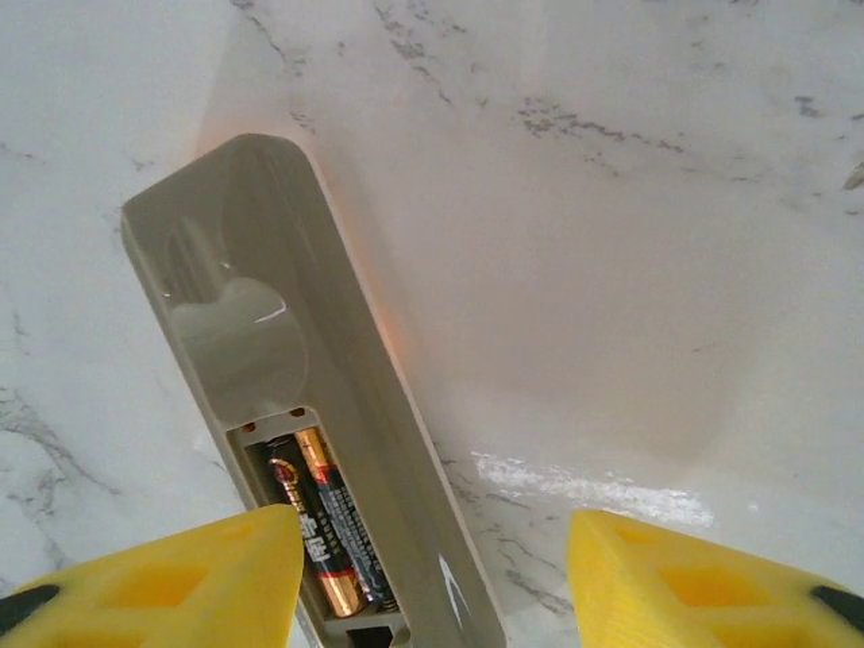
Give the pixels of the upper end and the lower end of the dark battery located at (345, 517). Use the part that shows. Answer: (304, 429) and (390, 613)
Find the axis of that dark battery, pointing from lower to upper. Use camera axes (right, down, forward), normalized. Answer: x=-0.38, y=-0.92, z=-0.12
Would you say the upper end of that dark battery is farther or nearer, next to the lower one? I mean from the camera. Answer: Nearer.
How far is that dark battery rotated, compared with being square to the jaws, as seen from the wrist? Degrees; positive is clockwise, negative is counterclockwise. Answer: -23
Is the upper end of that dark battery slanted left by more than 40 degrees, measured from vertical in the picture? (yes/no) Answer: No.
